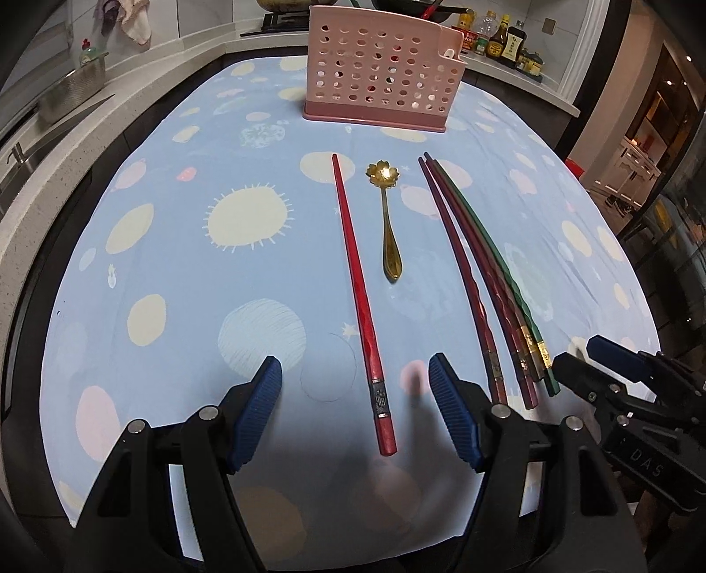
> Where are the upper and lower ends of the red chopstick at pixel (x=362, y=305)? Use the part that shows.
(x=333, y=153) and (x=389, y=455)
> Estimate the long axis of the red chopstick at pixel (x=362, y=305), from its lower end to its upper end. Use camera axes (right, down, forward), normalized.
[-0.15, -0.85, 0.50]
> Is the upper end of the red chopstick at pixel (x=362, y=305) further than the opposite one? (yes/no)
yes
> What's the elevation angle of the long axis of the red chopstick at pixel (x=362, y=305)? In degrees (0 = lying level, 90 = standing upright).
1°
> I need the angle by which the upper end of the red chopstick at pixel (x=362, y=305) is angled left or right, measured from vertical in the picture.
10° left
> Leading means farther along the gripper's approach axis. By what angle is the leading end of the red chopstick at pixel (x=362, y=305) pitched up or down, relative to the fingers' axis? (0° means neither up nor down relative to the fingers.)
44° up
